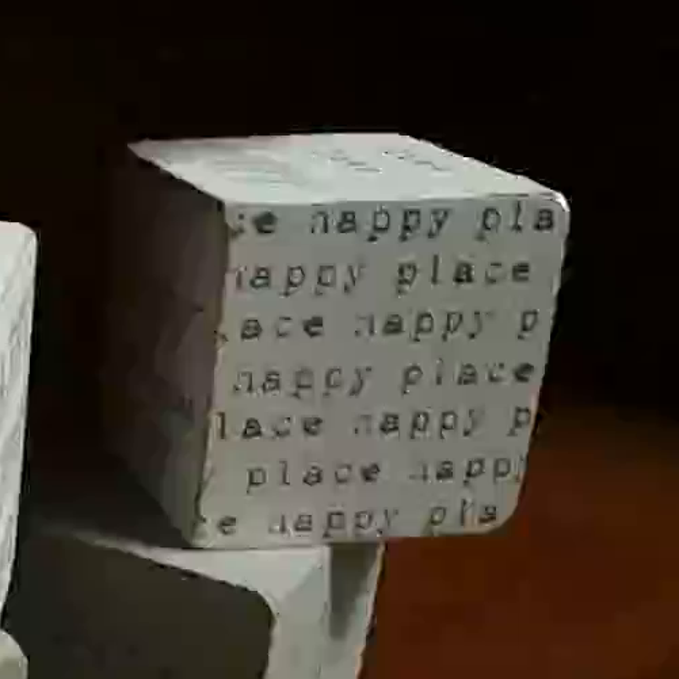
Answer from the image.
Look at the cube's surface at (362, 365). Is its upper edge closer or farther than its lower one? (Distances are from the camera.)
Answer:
Closer.
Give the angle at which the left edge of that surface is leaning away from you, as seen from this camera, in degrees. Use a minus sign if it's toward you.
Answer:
-28
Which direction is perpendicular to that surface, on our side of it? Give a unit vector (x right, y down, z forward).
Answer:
(0.43, 0.30, -0.85)
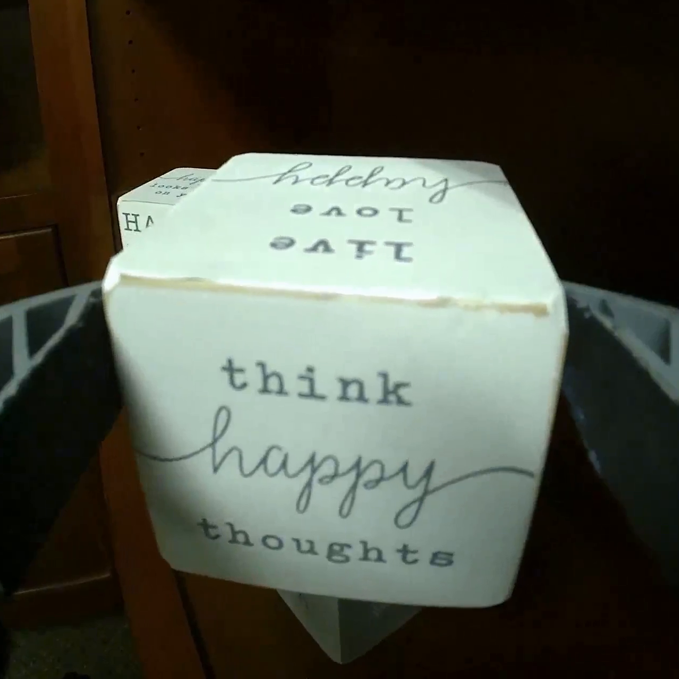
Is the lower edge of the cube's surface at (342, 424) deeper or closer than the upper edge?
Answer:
Deeper.
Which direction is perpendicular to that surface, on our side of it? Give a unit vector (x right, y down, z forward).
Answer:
(-0.12, 0.57, -0.81)
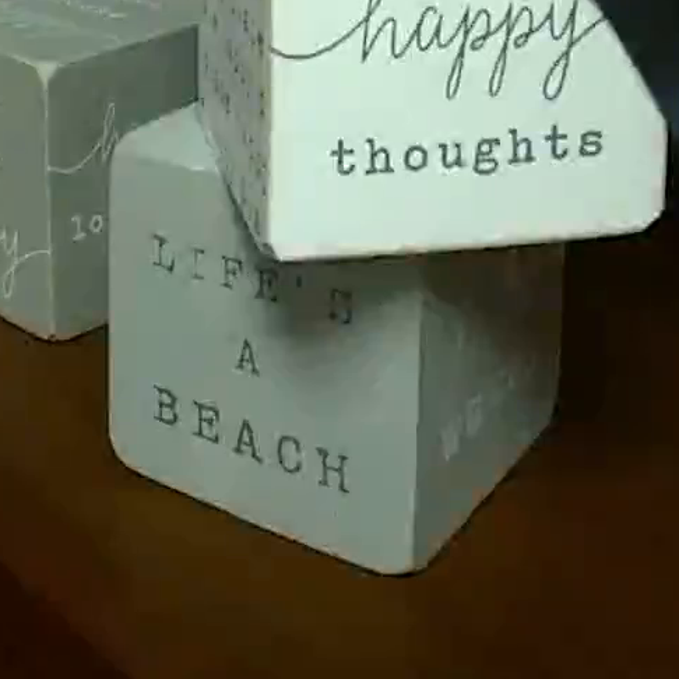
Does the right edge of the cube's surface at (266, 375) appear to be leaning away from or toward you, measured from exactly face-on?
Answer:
Toward me.
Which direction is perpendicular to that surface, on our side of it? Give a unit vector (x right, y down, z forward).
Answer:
(-0.52, 0.39, -0.76)
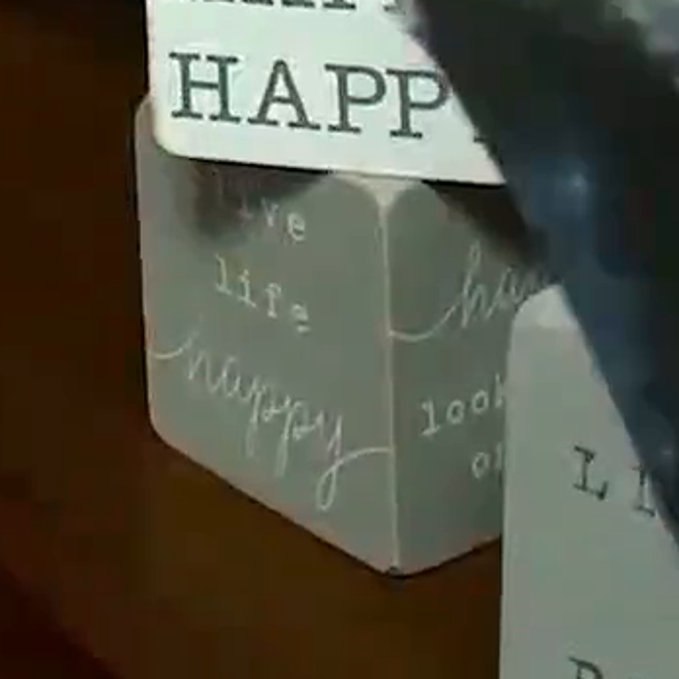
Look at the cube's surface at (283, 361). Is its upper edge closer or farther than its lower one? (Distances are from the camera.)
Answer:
Closer.
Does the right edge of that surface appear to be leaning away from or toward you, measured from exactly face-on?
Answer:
Toward me.
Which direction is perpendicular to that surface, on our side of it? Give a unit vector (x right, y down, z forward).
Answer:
(-0.74, 0.27, -0.61)
